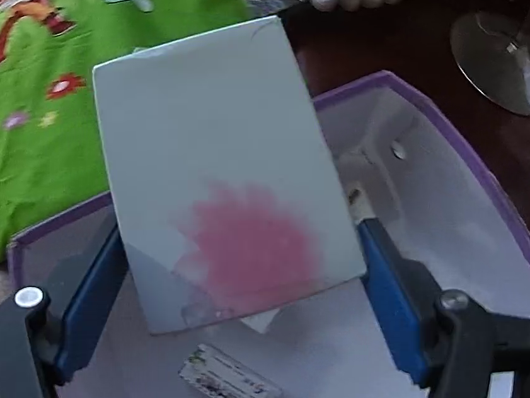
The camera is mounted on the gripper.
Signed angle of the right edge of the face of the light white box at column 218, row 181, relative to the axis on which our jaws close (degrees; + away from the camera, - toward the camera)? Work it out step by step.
Normal (right, down, forward): (0.05, -0.11, -0.99)
Line between the fingertips: (1.00, 0.00, 0.06)
Result: 0

